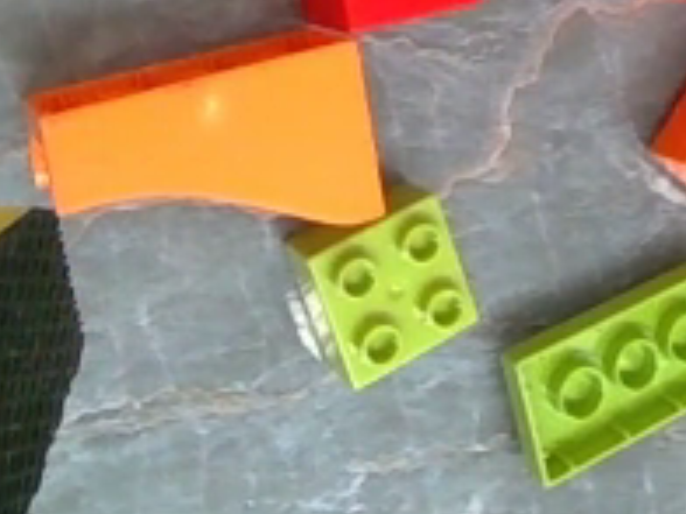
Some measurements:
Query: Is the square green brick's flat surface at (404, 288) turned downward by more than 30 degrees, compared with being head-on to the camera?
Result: nope
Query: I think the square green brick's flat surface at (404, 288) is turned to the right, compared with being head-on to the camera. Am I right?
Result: yep
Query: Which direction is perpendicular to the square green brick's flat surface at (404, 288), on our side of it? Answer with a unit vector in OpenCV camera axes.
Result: x=0.30, y=0.20, z=-0.93
